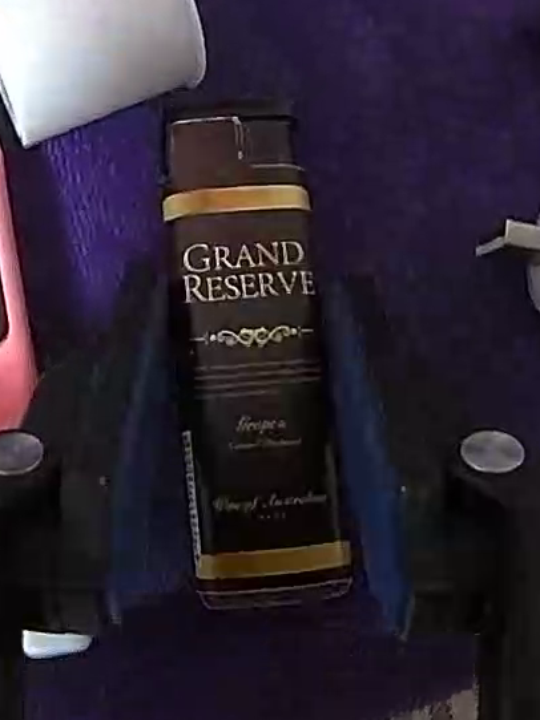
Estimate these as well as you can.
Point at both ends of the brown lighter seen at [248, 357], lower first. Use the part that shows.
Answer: [271, 605] and [227, 106]
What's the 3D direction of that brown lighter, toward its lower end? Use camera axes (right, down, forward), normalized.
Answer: (0.09, 0.99, -0.12)
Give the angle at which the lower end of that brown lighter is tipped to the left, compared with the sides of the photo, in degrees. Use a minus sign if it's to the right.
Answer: -5
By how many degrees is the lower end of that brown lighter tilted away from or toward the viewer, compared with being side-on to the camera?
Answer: 8° toward
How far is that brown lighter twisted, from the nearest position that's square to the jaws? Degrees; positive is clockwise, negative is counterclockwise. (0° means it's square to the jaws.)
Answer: -6
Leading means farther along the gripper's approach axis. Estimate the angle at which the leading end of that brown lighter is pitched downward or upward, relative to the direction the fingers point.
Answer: 49° up
